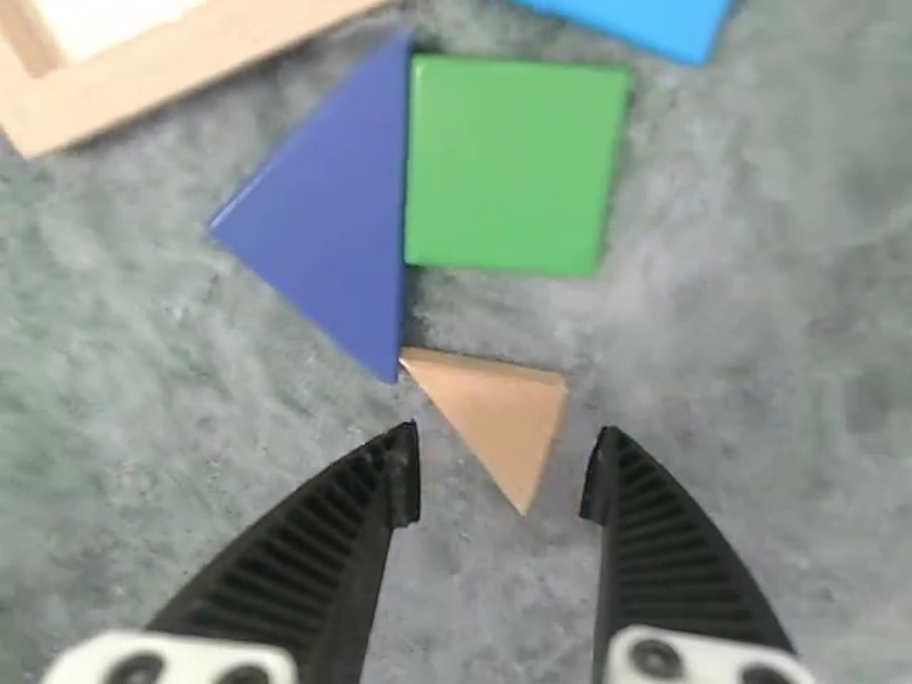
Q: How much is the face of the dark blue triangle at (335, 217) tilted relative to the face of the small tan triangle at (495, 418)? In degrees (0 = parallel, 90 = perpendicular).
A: 4°
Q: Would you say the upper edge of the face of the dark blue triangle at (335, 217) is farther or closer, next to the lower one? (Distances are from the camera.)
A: closer
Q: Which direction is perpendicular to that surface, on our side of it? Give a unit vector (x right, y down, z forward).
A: (0.08, 0.42, -0.90)
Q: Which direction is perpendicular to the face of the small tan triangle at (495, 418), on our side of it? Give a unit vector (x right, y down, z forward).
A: (0.02, 0.38, -0.92)
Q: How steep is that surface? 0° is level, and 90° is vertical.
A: 3°
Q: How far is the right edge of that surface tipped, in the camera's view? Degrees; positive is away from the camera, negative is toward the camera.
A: 5
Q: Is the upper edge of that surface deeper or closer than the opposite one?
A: closer
